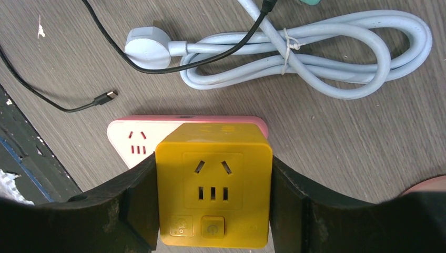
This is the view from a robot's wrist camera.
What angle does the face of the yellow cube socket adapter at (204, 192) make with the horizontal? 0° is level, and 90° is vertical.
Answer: 22°.
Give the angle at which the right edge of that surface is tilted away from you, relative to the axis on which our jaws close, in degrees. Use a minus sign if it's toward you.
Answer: -2
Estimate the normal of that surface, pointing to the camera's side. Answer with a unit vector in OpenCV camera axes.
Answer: [-0.02, 0.03, -1.00]
